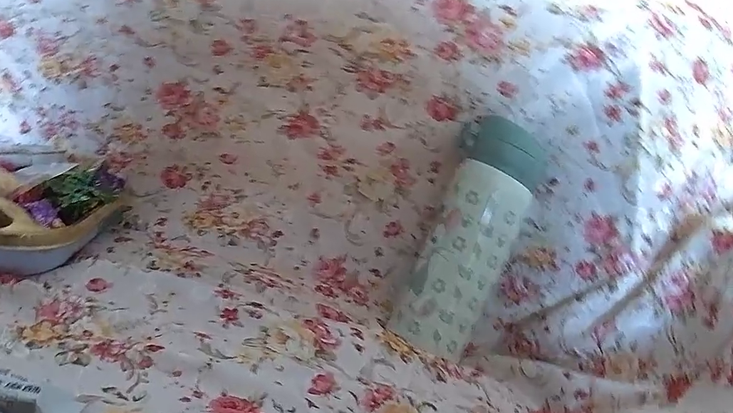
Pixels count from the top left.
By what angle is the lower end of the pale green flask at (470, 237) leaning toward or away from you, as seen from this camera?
toward by 5 deg
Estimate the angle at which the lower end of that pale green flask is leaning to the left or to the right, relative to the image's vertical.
left by 23 deg
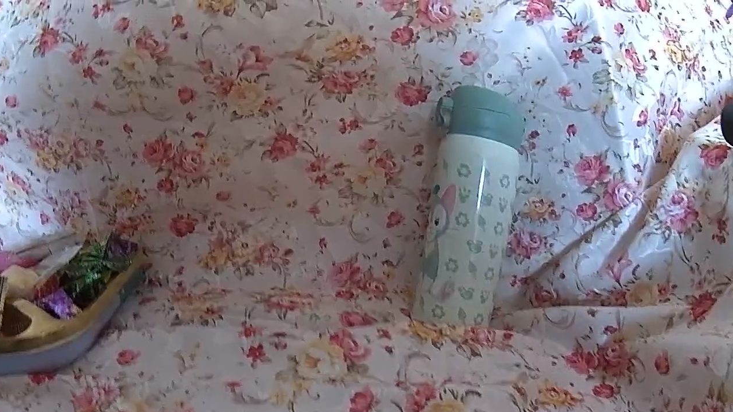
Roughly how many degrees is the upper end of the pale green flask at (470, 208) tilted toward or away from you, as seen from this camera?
away by 3 deg
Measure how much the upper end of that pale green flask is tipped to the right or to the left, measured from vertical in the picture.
right by 10 deg
